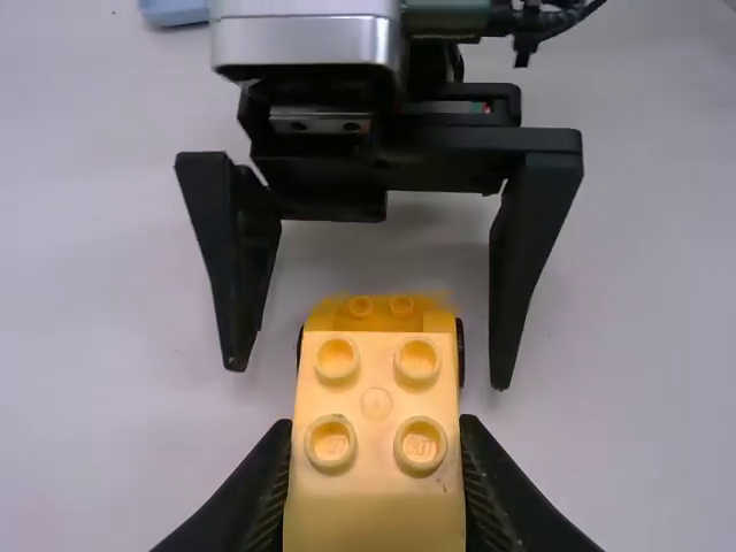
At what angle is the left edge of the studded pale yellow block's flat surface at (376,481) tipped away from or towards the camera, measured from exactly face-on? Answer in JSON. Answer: {"direction": "none", "degrees": 0}
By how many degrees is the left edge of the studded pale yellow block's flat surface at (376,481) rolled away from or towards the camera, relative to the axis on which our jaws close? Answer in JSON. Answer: {"direction": "towards", "degrees": 1}
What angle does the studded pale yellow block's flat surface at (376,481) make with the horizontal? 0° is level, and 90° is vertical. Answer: 6 degrees
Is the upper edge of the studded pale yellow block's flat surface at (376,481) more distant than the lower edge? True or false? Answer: true
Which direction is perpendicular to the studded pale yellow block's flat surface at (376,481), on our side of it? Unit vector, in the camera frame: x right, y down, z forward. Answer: x=-0.01, y=-0.56, z=-0.83
